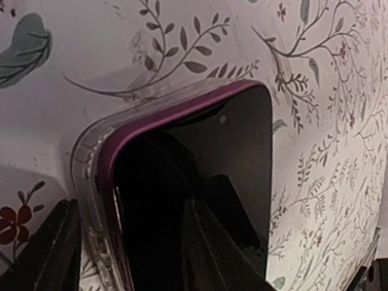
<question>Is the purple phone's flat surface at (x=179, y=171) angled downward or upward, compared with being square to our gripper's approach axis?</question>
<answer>Up.</answer>
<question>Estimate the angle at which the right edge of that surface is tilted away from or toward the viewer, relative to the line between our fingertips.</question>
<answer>Away by 35°.</answer>
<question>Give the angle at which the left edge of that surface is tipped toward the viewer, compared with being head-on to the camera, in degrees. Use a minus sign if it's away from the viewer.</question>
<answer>45</answer>
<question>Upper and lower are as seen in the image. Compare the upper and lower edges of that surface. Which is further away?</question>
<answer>Lower.</answer>
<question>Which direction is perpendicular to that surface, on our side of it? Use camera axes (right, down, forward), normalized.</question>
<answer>[0.71, 0.18, -0.68]</answer>
